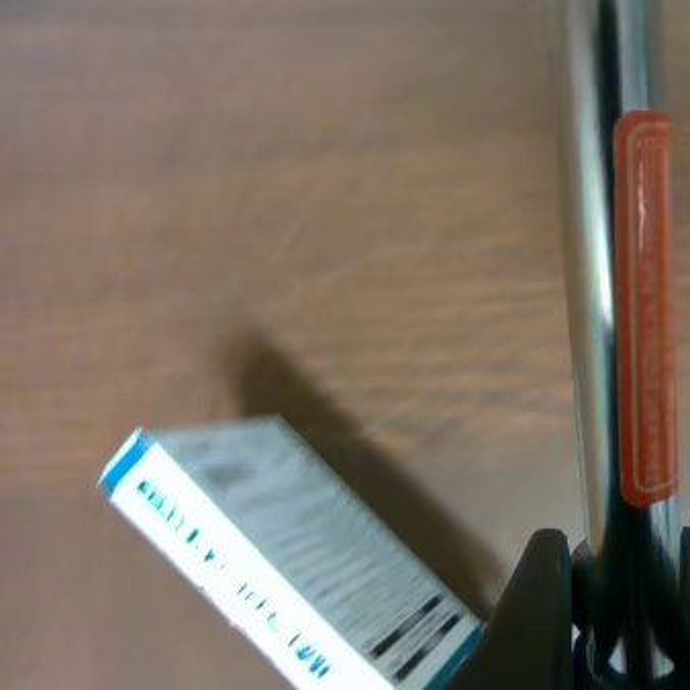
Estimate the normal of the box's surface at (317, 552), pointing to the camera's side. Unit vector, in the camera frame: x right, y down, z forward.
(0.62, -0.74, -0.28)
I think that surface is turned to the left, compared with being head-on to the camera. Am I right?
No.
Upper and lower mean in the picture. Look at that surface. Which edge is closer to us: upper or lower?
The lower edge.
